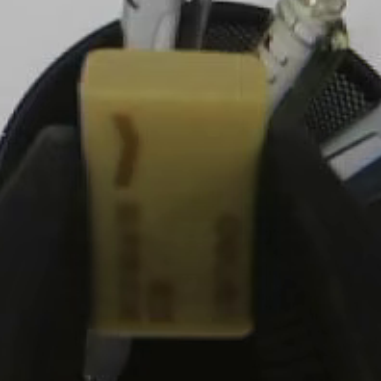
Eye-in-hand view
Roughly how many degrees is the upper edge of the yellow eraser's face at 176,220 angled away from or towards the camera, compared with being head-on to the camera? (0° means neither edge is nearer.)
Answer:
Towards by 31 deg
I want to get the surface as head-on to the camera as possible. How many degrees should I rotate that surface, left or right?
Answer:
Turn it right by 1 deg
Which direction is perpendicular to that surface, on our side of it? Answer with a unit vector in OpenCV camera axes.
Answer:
x=0.00, y=0.49, z=-0.87
